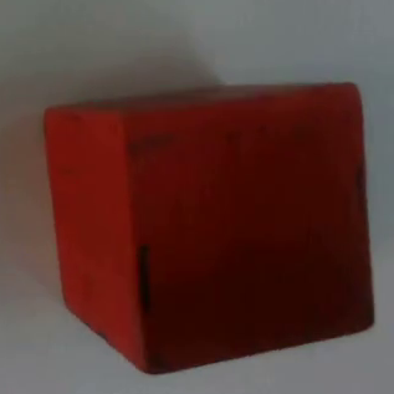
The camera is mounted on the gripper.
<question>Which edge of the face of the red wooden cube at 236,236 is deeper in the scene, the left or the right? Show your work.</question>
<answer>Normal (right, down, forward): (0.43, 0.10, -0.90)
Result: Right</answer>
